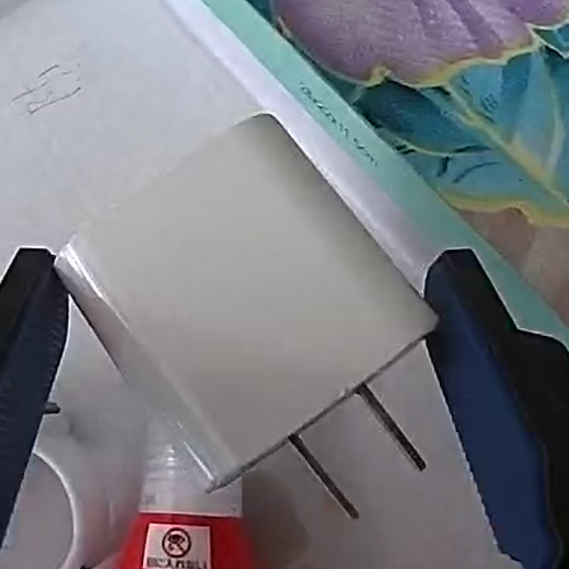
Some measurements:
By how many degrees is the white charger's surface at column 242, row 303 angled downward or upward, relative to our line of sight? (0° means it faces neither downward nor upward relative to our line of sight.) Upward by 15 degrees
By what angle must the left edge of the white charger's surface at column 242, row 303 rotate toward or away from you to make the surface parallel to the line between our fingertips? Turn it toward me by 4 degrees
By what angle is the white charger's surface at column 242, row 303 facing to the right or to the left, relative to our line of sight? To the left by 3 degrees
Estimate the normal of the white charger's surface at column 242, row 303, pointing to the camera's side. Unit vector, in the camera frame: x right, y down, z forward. [-0.01, -0.29, -0.96]
